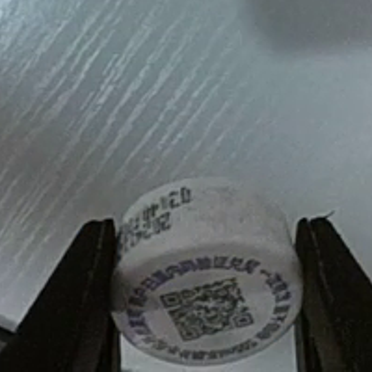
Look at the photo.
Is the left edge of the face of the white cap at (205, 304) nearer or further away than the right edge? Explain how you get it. Normal (right, down, forward): (0.08, 0.61, -0.79)
Result: Nearer
